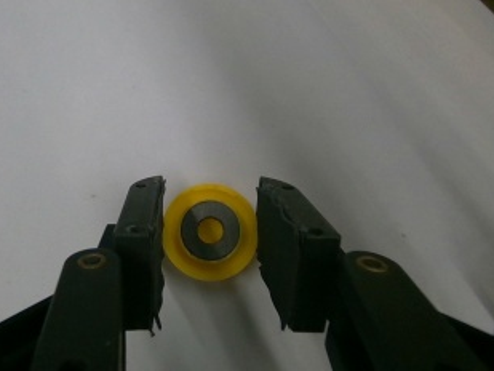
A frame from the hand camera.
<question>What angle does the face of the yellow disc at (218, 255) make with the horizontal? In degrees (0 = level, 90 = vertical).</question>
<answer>15°</answer>
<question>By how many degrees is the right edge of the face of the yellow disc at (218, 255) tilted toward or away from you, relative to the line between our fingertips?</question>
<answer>4° toward</answer>
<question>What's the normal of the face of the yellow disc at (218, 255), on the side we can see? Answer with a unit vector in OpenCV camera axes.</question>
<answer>x=0.13, y=-0.04, z=-0.99</answer>
